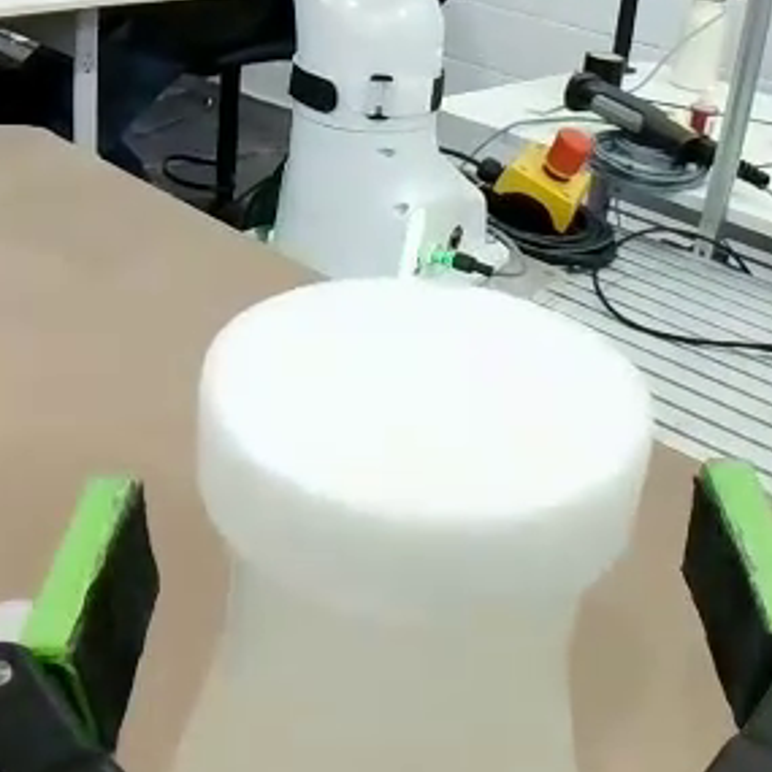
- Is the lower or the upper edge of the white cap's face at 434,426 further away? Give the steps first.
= Normal (right, down, forward): x=0.07, y=-0.85, z=-0.52
Result: Upper
